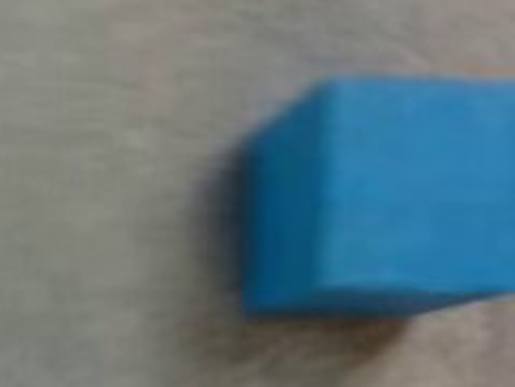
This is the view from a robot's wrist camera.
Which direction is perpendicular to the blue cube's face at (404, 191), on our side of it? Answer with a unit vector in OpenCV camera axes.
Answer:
(0.35, -0.19, -0.92)
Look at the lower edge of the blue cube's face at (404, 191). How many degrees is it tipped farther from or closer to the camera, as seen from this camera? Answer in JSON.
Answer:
{"direction": "closer", "degrees": 12}
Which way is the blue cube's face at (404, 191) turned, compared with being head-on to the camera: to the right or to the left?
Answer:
Right
